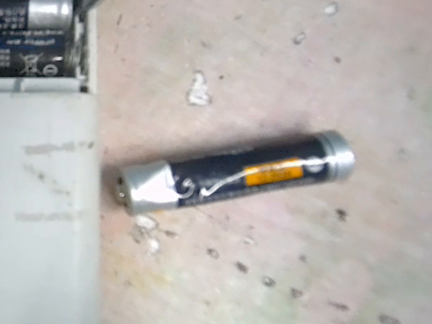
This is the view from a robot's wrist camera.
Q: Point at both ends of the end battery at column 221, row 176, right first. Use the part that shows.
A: column 352, row 151 and column 117, row 196
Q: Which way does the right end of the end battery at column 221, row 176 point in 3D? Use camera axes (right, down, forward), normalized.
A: (0.91, -0.22, 0.34)
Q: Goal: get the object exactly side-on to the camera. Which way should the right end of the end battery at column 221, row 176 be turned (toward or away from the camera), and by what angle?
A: Turn it 21° toward the camera.
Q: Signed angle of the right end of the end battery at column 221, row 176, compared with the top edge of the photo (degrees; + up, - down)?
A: 11
